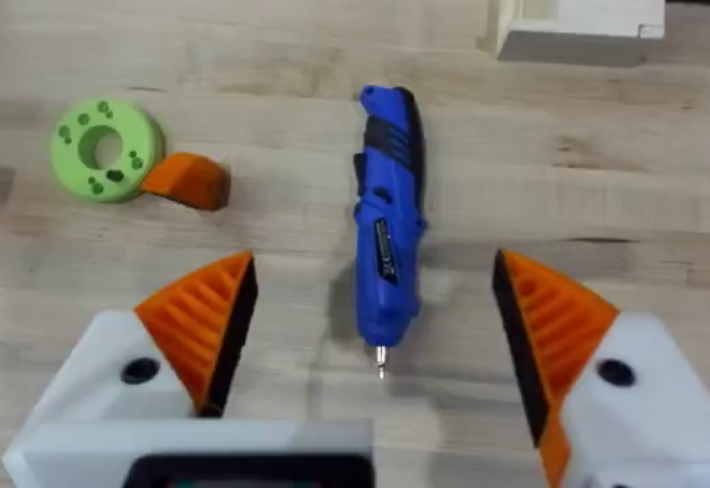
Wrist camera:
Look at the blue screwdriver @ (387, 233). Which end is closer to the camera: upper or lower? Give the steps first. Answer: Ends: lower (378, 378); upper (397, 87)
Axis, upper to lower (right, down, forward): (-0.07, 0.99, -0.12)
Result: Lower
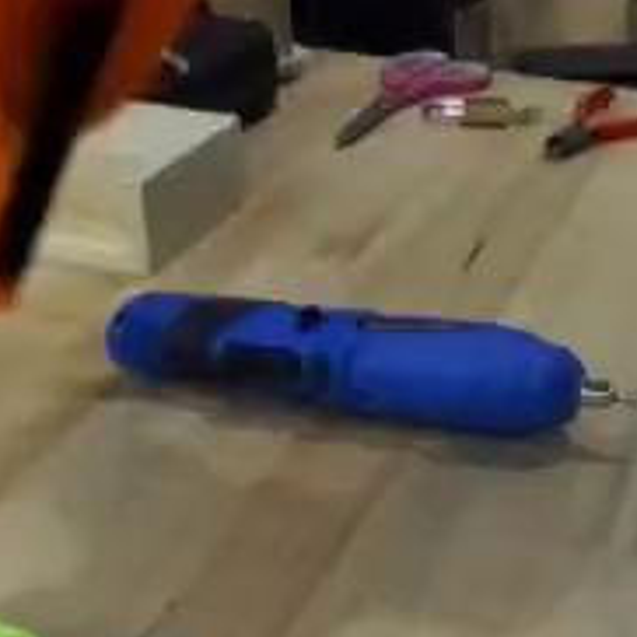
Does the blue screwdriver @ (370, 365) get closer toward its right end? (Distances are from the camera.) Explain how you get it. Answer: Ends: right (628, 400); left (106, 328)
Axis, left to right (right, down, forward): (0.93, 0.11, -0.35)
Result: Yes
